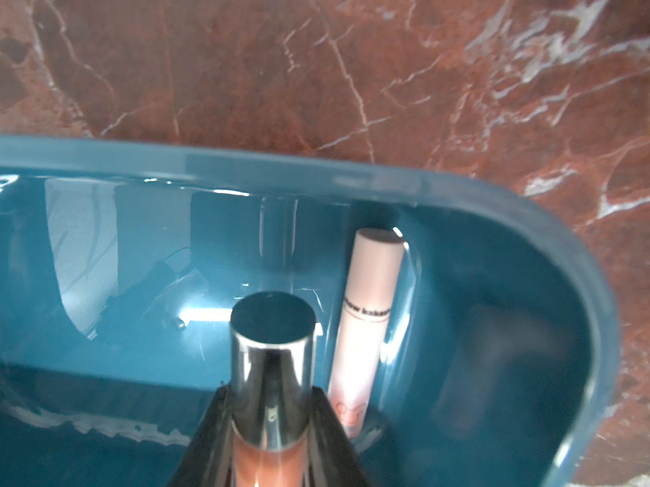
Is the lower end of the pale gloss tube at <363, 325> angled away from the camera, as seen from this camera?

yep

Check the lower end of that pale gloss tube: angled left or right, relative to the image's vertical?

left

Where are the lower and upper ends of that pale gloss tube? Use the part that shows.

<338, 432> and <384, 229>

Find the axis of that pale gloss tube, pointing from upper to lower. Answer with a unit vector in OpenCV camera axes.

(-0.15, 0.92, 0.36)

